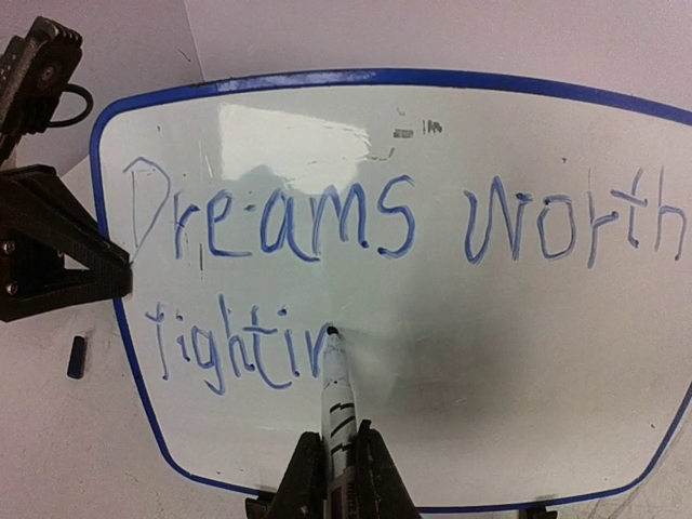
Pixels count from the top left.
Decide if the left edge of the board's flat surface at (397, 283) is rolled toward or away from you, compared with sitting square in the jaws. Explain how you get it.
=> Normal (right, down, forward): [-0.13, 0.30, -0.94]
Line between the fingertips: [1.00, -0.01, 0.02]
Result: away from me
